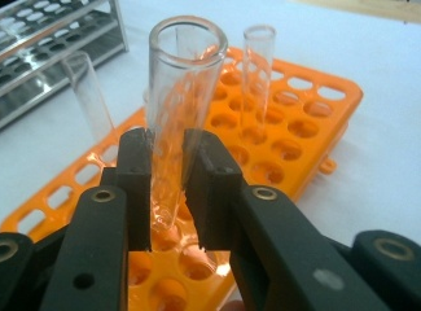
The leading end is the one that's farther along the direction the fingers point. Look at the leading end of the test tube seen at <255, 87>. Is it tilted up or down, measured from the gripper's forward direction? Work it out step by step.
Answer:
Ends: lower <251, 144>; upper <260, 24>
Axis, upper to lower (right, down, forward): [0.06, 0.64, 0.77]
Fingers: [-0.22, -0.30, 0.93]
Result: down
